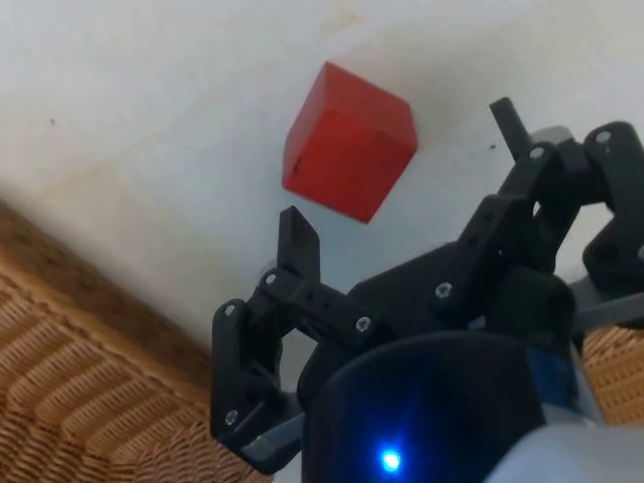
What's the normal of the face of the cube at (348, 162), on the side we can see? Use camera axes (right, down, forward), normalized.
x=-0.01, y=0.64, z=-0.77
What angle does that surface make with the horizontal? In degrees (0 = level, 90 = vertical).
5 deg
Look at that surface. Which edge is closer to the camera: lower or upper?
Upper
